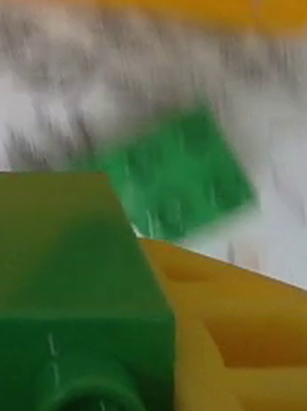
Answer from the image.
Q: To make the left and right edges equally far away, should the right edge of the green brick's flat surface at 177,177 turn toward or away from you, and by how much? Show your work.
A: Normal (right, down, forward): (0.20, 0.05, -0.98)
Result: Turn it 13 degrees toward me.
